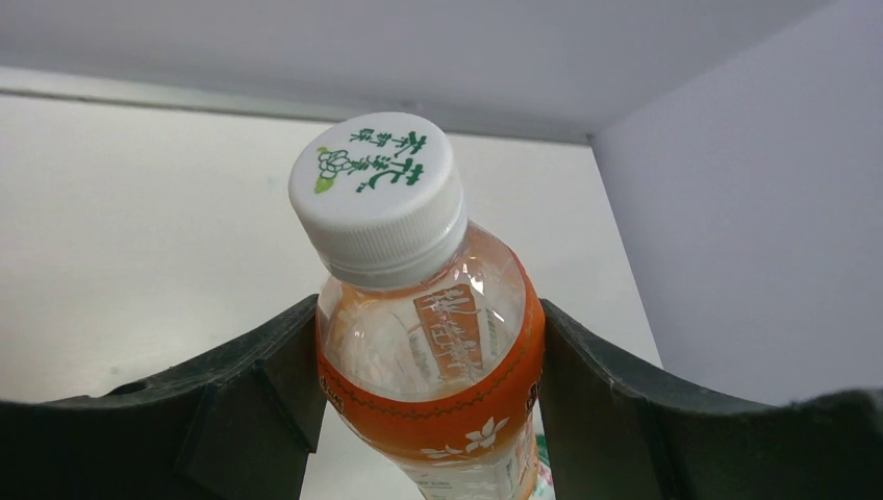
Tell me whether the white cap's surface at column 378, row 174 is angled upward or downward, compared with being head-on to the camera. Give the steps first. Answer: Normal (right, down, forward): [-0.13, -0.55, -0.83]
Result: Up
